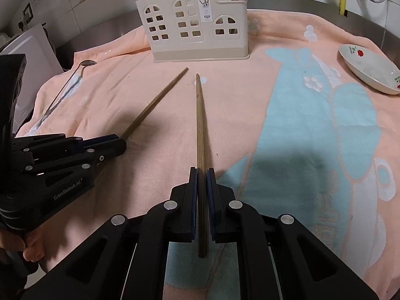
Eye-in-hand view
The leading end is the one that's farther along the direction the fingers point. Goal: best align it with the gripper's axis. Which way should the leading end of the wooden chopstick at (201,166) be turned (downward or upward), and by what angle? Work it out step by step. Ends: upper (199,73); lower (203,258)
Axis, lower to upper (right, down, forward): [-0.02, -0.80, 0.60]
Fingers: [0.00, -0.37, 0.93]
Result: turn it down by 32 deg
